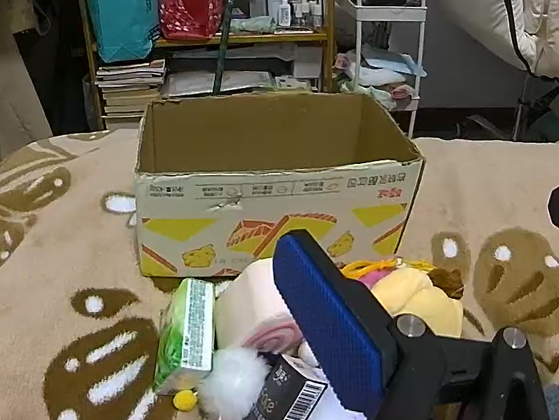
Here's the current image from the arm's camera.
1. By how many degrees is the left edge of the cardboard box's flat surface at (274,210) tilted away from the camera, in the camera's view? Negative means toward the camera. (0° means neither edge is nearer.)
-14
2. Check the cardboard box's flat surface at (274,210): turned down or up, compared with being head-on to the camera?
Down.
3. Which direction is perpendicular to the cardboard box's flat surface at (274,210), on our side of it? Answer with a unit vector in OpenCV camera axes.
[0.20, 0.63, -0.75]
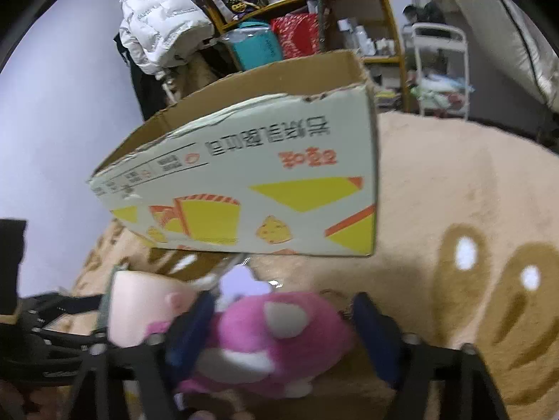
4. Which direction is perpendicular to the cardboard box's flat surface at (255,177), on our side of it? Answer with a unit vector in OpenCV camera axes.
[-0.20, 0.75, -0.63]
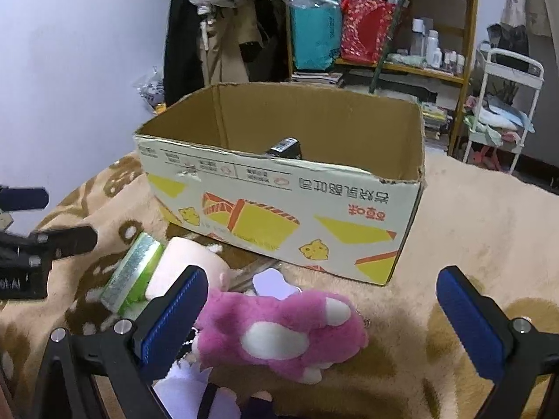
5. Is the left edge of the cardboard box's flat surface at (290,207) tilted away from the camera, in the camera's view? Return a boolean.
True
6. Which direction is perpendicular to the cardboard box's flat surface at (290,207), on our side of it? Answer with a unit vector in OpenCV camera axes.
[-0.38, 0.67, -0.64]
